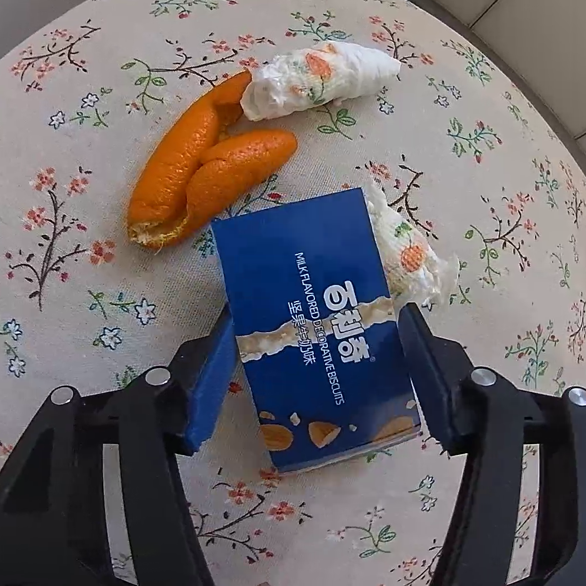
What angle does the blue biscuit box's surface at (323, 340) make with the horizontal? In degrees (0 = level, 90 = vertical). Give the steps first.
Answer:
Normal (right, down, forward): x=0.02, y=0.00, z=-1.00
Up: x=0.27, y=-0.12, z=-0.95
Result: 17°
